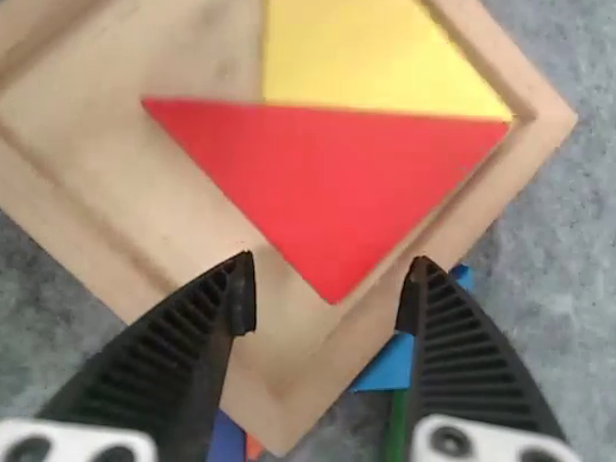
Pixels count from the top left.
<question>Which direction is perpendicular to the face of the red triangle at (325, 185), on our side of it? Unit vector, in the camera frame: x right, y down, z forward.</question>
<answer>x=0.24, y=0.10, z=-0.96</answer>
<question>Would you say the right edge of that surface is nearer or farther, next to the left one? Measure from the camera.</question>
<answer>farther</answer>
